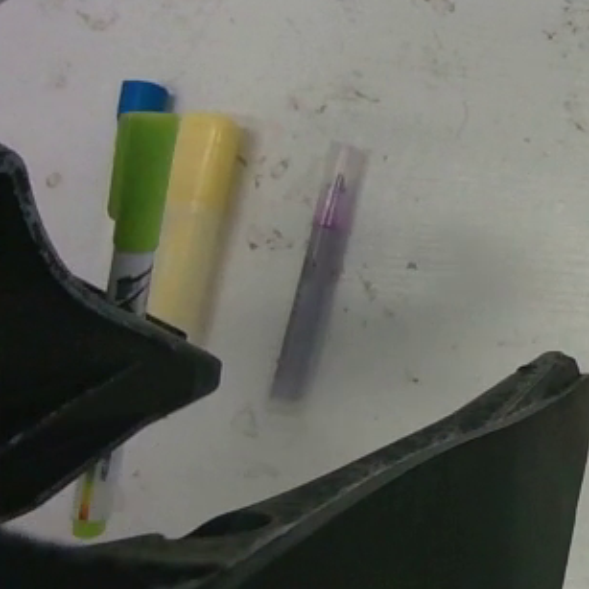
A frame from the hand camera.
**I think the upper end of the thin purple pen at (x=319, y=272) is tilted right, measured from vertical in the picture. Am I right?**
Yes

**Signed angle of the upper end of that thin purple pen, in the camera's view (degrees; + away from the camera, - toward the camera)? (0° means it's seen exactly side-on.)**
1

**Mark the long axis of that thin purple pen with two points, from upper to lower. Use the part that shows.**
(x=351, y=145) and (x=287, y=403)

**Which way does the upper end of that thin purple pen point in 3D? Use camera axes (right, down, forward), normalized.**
(0.21, -0.98, 0.00)

